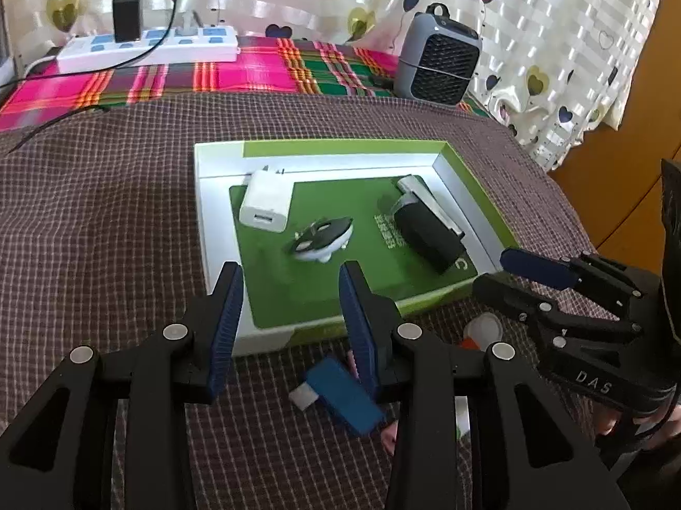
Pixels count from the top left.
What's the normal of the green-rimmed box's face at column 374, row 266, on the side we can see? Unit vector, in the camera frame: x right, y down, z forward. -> [0.30, -0.52, -0.80]
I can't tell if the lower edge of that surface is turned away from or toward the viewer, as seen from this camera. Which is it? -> toward
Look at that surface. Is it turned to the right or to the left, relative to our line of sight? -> right
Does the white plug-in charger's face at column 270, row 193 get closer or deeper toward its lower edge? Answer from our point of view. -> closer
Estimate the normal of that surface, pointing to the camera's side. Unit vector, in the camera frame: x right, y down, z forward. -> [0.32, -0.53, -0.78]
